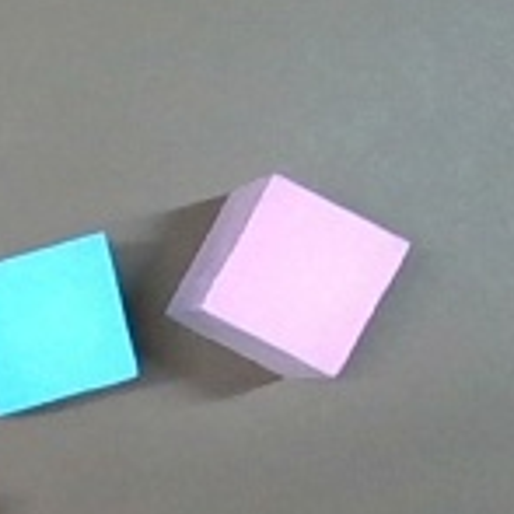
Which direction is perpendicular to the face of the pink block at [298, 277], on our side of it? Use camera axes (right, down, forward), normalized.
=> (0.29, -0.06, -0.96)
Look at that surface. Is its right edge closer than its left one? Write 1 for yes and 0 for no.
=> 0
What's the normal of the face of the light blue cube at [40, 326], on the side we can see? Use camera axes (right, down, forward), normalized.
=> (0.30, -0.07, -0.95)
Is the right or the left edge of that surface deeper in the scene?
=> right
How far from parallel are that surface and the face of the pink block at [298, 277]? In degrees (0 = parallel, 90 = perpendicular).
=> 1°
